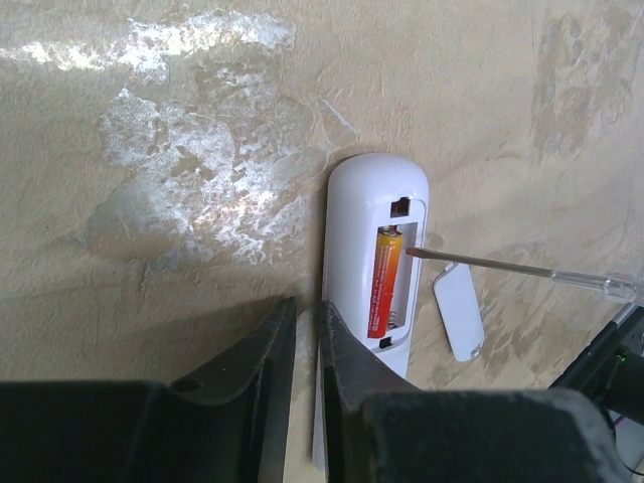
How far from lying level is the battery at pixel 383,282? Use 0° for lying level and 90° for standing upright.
2 deg
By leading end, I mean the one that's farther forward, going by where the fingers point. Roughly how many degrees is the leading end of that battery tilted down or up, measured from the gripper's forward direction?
55 deg up
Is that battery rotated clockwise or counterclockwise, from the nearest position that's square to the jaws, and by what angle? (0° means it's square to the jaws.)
5 deg clockwise
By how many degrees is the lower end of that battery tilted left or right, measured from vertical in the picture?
7 deg left
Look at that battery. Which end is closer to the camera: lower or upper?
upper
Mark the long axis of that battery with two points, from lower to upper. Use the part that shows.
377,338 and 390,226
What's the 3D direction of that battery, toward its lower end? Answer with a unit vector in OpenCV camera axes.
[-0.07, 0.97, 0.21]
